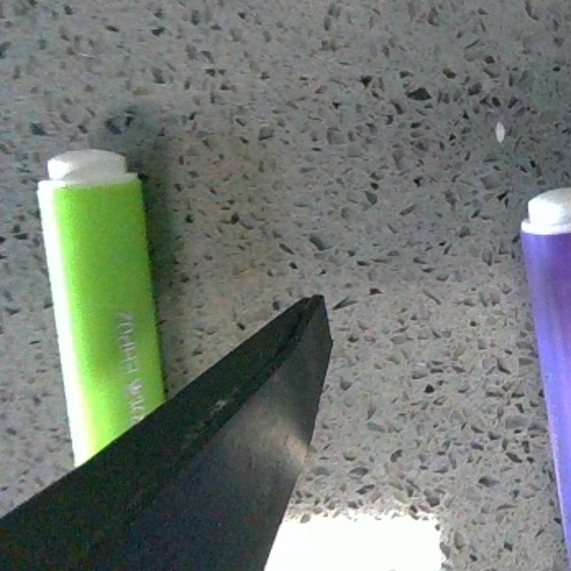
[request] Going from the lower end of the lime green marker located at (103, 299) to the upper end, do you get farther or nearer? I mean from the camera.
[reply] nearer
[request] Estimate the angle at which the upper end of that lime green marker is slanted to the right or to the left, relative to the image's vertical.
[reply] to the left by 6 degrees
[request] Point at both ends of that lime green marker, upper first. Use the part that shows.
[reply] (88, 150) and (118, 453)
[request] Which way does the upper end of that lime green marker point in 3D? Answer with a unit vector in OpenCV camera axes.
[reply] [-0.09, -0.97, -0.21]
